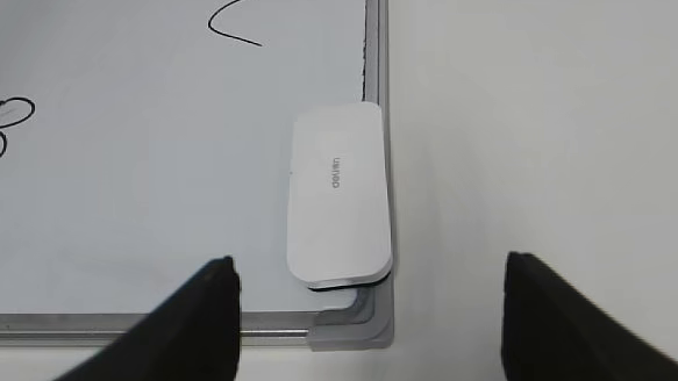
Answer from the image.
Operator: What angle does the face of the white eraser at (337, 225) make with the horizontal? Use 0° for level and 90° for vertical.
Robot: 3°.
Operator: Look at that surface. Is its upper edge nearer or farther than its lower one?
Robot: Farther.
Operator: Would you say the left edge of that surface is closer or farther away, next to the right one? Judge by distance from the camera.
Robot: Farther away.
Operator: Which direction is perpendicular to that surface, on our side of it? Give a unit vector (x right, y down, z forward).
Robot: (-0.15, -0.56, -0.82)
